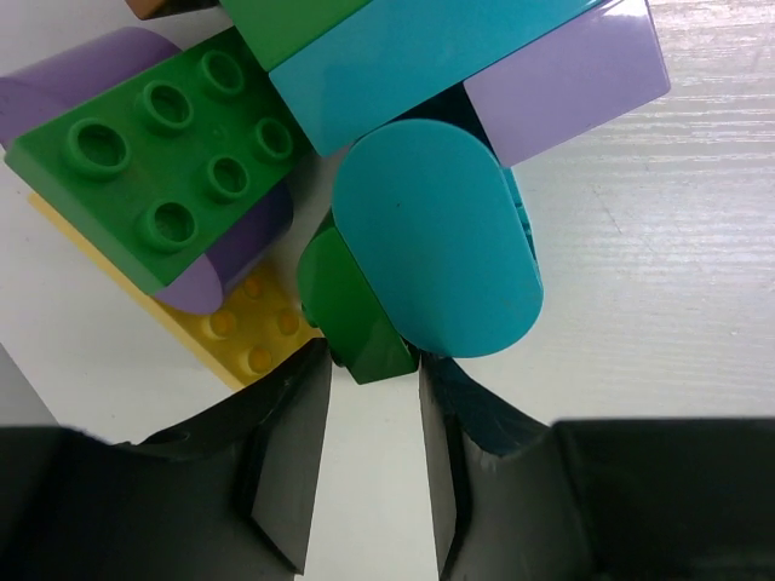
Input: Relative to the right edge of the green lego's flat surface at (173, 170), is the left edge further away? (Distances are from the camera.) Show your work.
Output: Normal (right, down, forward): x=0.68, y=-0.15, z=-0.72
Result: no
